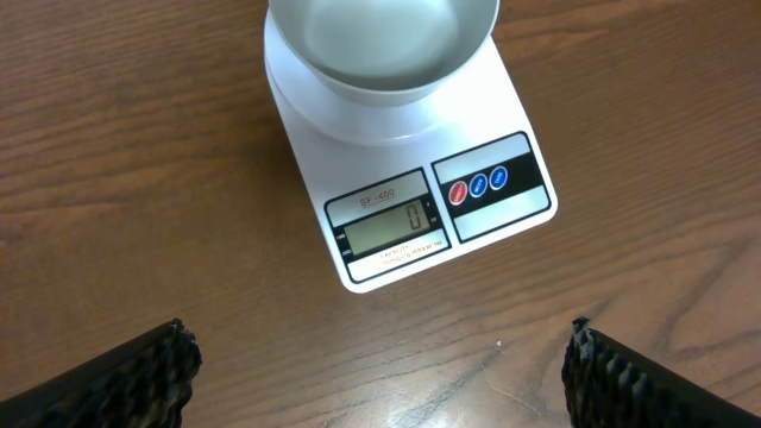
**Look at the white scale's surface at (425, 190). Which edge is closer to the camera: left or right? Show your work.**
Normal (right, down, forward): x=0.07, y=-0.05, z=-1.00
Result: Left

